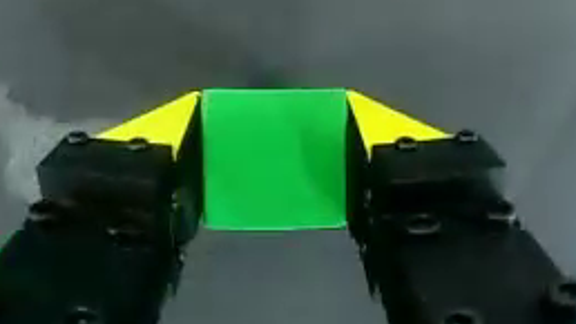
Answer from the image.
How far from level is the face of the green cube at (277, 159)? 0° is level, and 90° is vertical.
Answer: 2°
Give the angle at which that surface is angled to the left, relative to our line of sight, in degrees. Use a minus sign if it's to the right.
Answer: -8
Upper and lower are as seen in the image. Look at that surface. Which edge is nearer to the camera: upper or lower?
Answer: upper
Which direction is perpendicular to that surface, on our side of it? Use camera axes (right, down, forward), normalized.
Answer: [0.15, 0.14, -0.98]
